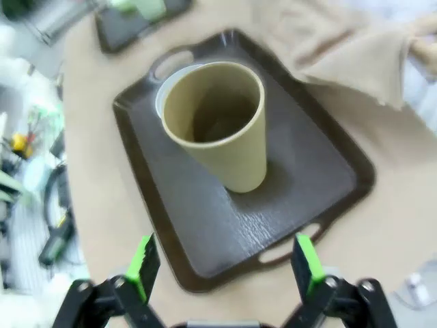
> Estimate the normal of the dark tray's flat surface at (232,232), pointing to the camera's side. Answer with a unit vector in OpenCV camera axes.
[-0.26, -0.38, -0.89]
